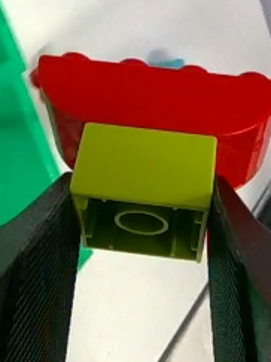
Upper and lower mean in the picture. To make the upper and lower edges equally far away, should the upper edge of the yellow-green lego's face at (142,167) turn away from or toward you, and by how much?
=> turn it toward me by 26°
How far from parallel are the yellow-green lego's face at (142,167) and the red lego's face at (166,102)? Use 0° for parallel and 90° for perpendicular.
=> 2°
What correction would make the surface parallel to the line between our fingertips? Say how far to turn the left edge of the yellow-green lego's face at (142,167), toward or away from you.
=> turn it away from me by 1°
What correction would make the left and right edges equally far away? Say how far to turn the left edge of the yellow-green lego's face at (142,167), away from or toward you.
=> turn it toward me by 1°
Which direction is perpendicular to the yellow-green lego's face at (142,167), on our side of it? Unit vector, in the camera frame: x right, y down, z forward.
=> [-0.02, -0.42, -0.91]
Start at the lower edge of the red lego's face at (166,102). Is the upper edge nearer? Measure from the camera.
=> nope
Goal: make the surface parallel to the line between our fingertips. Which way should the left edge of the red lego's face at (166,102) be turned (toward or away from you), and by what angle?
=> turn it away from me by 1°
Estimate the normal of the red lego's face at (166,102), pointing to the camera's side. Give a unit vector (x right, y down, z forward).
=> [-0.03, -0.39, -0.92]
